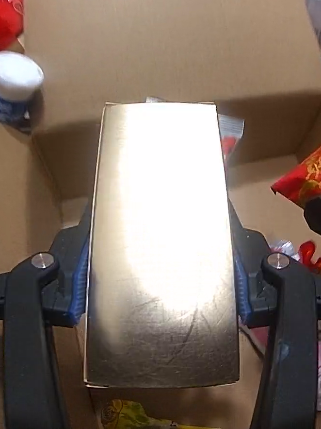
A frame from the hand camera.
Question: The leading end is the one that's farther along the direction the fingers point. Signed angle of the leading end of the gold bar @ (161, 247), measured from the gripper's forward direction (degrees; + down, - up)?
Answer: -40

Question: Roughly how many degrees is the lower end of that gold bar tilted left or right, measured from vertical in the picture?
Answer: 1 degree right

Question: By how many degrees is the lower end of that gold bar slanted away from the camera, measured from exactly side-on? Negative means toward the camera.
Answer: -14

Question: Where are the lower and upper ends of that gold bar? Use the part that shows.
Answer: (163, 389) and (158, 103)

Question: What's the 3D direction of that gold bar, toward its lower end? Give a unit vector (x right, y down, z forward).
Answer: (0.02, 0.95, -0.30)

